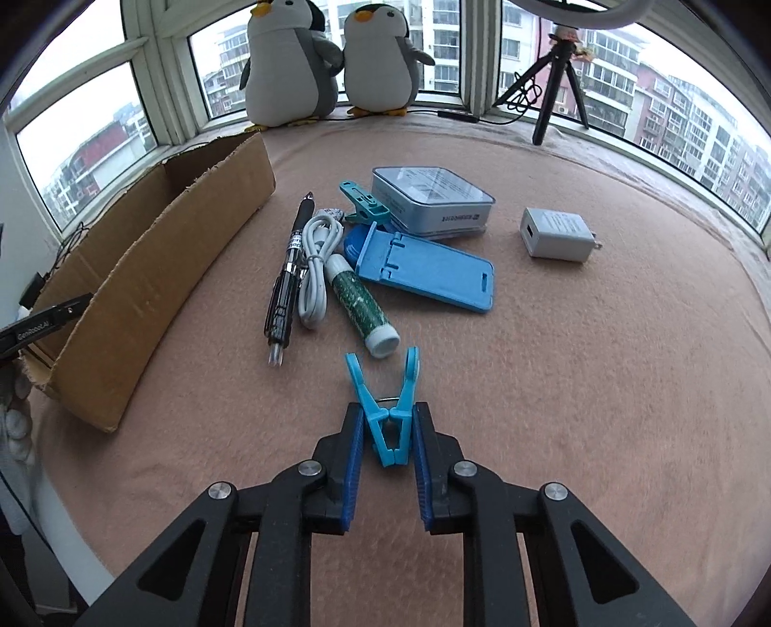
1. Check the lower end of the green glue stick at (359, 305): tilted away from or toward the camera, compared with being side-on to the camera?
Toward the camera.
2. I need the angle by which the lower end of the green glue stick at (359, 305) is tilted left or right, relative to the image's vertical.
32° right.
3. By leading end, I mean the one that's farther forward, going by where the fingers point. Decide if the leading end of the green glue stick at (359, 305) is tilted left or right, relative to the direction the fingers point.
Left.
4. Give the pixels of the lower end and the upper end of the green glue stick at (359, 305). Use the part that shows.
(390, 355) and (328, 256)
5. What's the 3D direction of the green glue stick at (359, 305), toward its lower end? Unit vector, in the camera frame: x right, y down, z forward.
[0.46, 0.67, -0.57]
